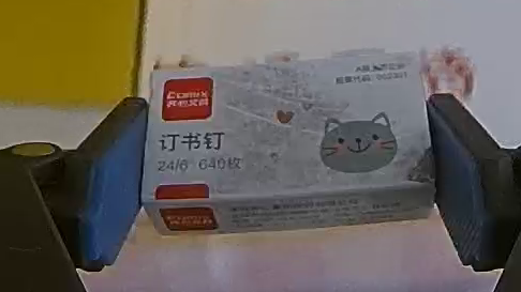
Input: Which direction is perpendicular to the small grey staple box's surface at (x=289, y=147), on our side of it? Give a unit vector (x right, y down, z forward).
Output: [-0.07, -0.51, -0.85]
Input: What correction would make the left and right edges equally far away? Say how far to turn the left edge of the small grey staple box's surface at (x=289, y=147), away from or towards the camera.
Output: turn it towards the camera by 3 deg
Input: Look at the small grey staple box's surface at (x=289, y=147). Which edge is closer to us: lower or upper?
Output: the lower edge
